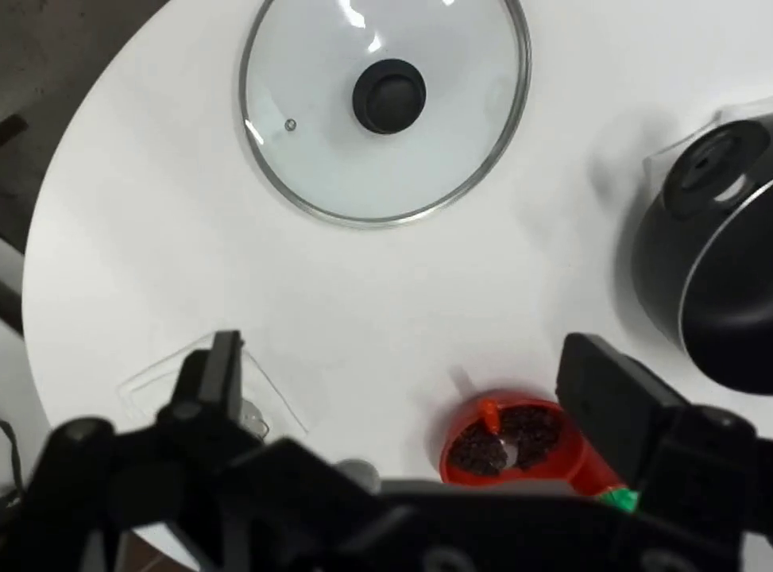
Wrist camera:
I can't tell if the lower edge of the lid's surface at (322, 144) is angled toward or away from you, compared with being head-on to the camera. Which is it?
Away.
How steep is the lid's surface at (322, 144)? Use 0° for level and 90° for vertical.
2°.
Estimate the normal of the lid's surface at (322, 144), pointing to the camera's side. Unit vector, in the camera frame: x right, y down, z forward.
x=0.13, y=0.45, z=-0.88
